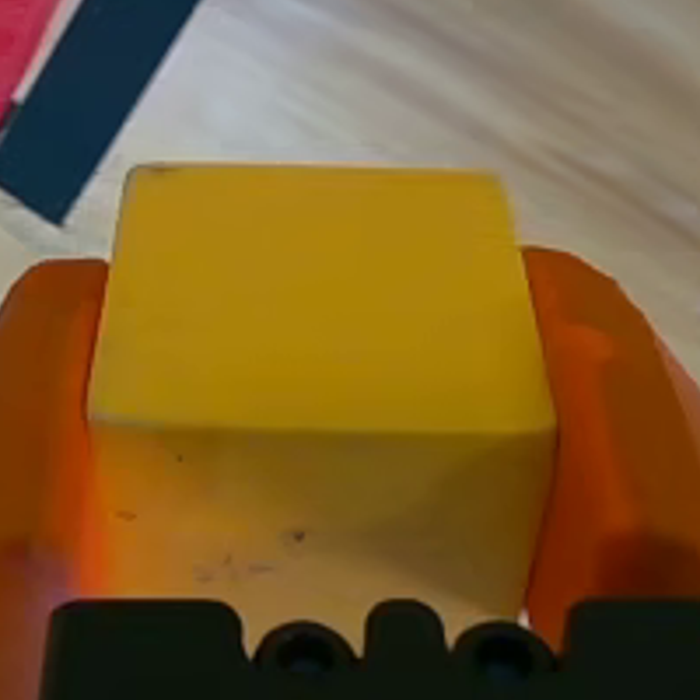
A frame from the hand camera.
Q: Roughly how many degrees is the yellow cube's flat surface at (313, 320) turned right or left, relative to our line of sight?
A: right by 1°
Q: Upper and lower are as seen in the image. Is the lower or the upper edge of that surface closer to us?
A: the lower edge
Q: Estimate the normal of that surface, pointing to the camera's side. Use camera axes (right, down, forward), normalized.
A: x=0.03, y=-0.69, z=-0.73
